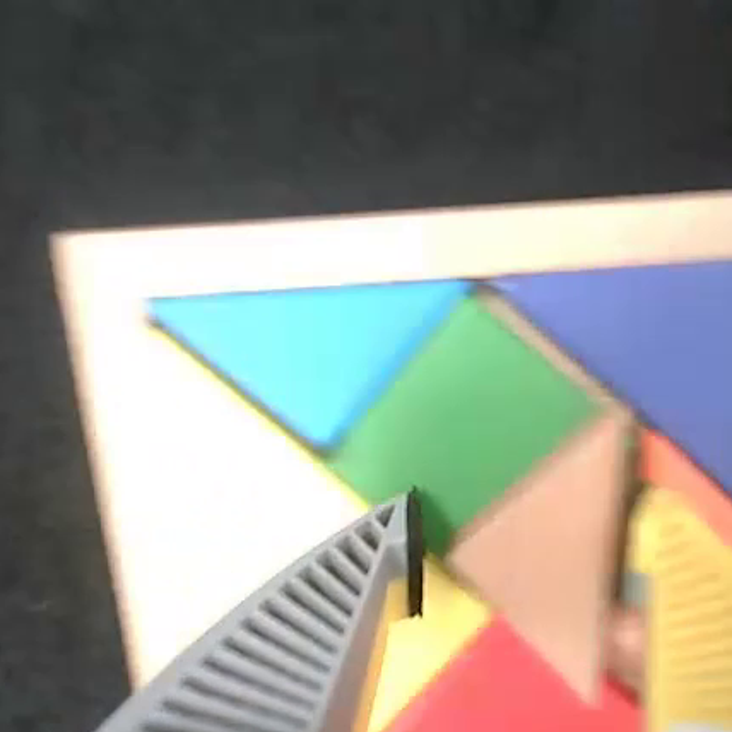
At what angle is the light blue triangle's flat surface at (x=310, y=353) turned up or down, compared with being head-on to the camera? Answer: down by 10°
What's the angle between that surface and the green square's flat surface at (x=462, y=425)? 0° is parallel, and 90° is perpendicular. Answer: 1°
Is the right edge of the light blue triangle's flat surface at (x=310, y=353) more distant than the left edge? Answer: no
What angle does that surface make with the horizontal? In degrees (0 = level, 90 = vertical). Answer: 1°
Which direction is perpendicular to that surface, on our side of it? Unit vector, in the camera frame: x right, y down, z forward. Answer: [-0.08, 0.19, -0.98]
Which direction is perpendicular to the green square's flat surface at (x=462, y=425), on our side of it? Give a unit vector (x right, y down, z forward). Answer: [-0.10, 0.19, -0.98]
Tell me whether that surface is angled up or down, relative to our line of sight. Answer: down
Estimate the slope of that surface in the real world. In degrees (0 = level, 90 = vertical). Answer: 2°
